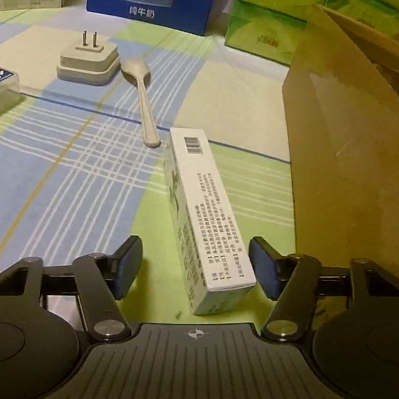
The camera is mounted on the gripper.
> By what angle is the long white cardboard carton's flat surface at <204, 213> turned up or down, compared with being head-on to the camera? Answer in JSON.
{"direction": "up", "degrees": 38}
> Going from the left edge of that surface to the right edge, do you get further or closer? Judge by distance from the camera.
Further
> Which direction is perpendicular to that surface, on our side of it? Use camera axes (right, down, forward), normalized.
(0.16, -0.64, -0.75)
